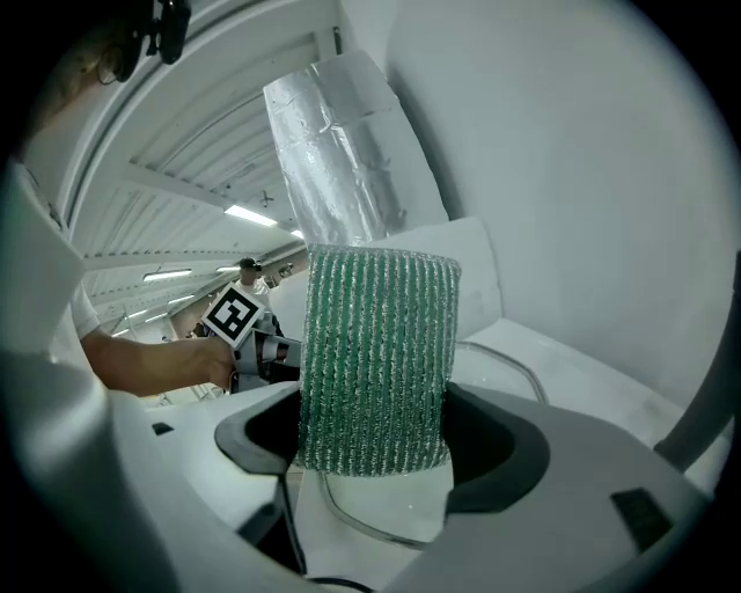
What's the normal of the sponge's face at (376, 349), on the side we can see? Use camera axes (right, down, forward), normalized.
x=0.09, y=-0.22, z=-0.97
